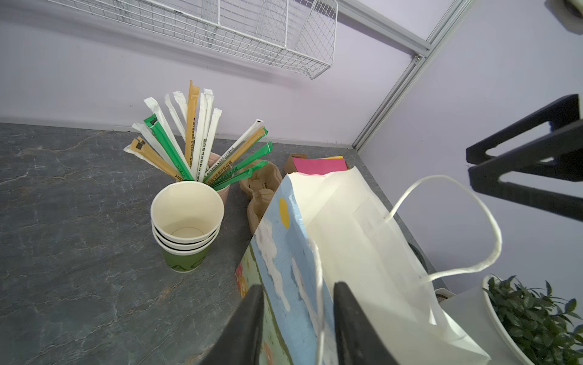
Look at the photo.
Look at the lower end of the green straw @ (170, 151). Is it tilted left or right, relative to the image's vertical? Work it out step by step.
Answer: Ends: lower (190, 182); upper (149, 116)
Result: right
